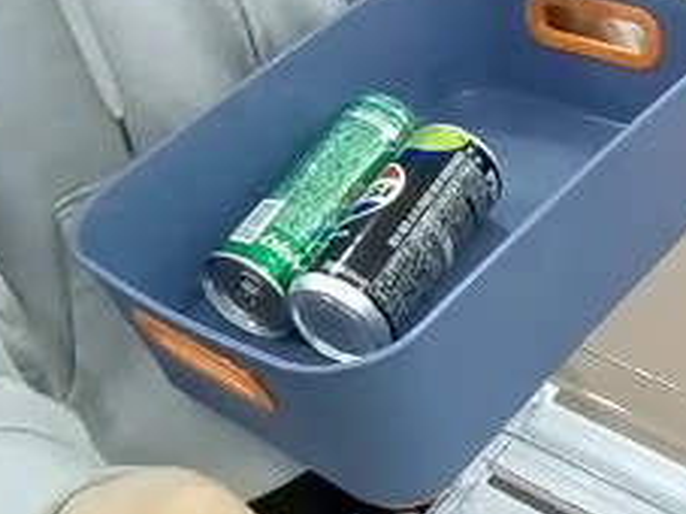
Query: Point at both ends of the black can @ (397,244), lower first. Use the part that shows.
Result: (319,350) and (476,140)
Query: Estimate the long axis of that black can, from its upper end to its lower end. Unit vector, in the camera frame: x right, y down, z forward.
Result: x=-0.52, y=0.68, z=-0.52
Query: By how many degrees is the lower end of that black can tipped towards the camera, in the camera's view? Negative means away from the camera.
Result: 34
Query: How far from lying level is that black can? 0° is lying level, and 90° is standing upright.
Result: 1 deg.
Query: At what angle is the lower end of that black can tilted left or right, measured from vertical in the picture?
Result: Left by 37 deg.
